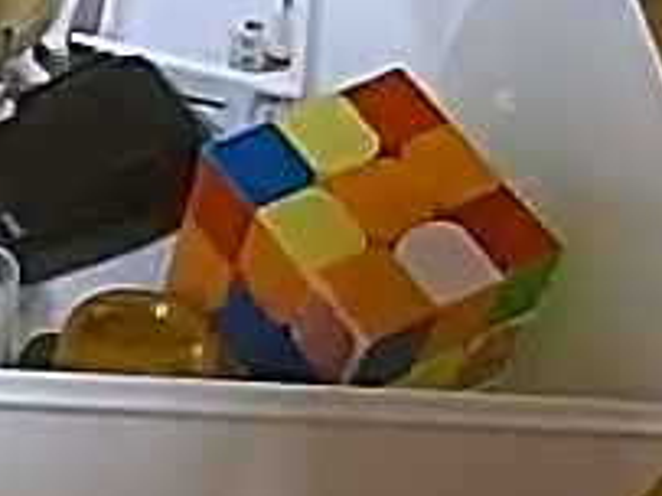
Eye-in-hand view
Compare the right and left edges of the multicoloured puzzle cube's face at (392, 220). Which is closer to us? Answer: The left edge
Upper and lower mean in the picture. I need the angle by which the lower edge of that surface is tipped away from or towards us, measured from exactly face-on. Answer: 43° towards us
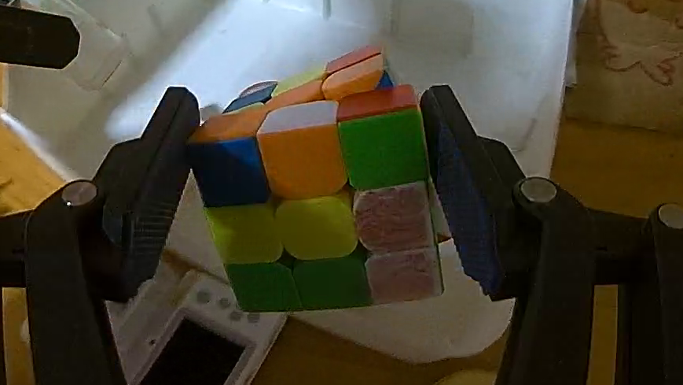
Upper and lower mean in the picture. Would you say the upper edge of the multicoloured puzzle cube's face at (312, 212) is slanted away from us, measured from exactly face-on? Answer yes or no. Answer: No
